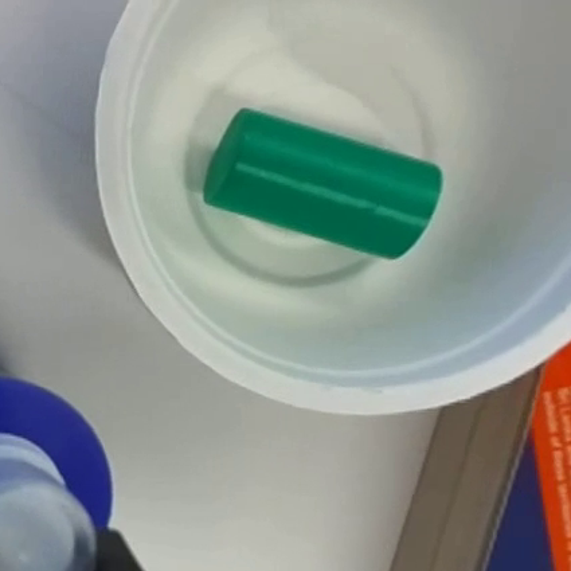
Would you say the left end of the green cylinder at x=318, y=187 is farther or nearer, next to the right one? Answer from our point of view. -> Nearer
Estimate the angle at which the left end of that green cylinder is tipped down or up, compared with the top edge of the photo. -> Up by 18°
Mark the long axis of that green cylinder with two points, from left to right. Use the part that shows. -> x=214, y=154 and x=429, y=222
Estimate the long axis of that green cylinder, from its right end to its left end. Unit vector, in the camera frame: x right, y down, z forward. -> [-0.89, -0.35, -0.29]
